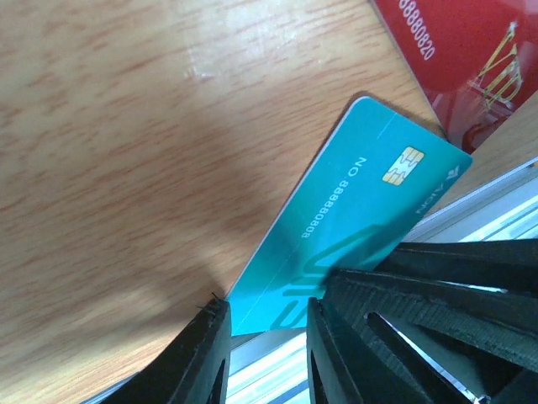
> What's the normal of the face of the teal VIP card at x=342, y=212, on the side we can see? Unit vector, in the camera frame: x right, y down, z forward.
(0.38, 0.62, -0.69)
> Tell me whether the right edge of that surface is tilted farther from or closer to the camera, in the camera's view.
Farther from the camera
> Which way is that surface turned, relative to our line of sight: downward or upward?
Downward
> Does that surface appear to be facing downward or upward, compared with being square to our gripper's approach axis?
Downward
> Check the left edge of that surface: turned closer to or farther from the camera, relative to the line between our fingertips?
Closer to the camera
